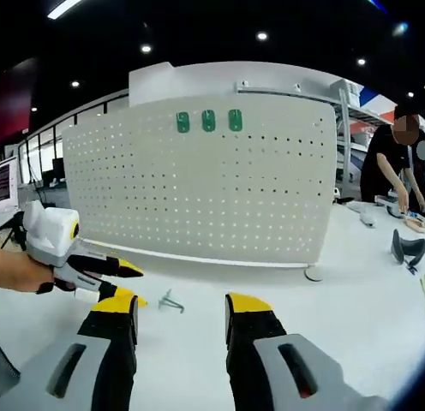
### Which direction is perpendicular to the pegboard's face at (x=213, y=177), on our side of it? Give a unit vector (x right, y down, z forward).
(-0.14, 0.29, -0.95)

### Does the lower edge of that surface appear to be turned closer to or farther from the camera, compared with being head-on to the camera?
Farther from the camera.

